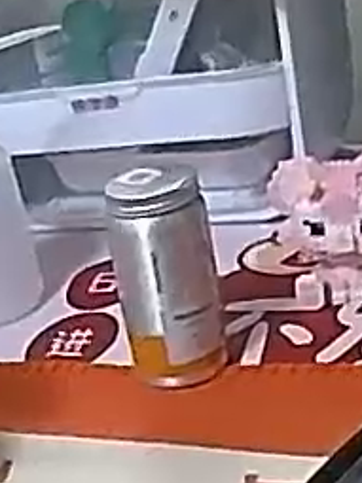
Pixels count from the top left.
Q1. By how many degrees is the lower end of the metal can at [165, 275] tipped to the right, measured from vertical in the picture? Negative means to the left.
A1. 11

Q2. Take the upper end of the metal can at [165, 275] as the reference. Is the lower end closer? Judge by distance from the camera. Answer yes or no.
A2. no

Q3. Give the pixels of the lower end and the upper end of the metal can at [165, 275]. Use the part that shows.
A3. [186, 385] and [145, 165]

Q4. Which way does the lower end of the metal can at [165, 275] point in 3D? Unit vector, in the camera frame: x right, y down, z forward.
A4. x=0.17, y=0.92, z=0.34

